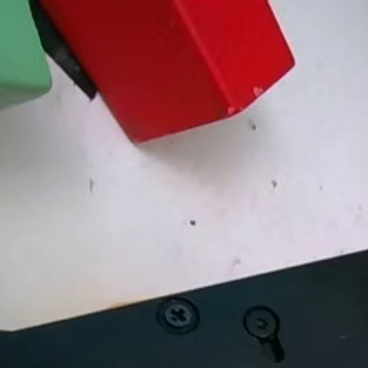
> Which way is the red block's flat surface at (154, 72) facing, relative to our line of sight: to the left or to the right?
Left.
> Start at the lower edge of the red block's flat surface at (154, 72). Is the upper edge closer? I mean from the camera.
Yes.
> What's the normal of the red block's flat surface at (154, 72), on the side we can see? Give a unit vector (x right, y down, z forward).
x=-0.49, y=0.55, z=-0.68
